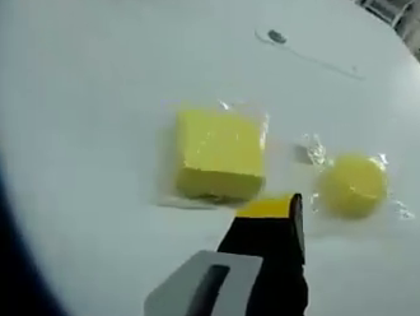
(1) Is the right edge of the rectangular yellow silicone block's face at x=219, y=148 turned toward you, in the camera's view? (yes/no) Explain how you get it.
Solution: Normal (right, down, forward): x=0.24, y=-0.54, z=-0.80
Result: no
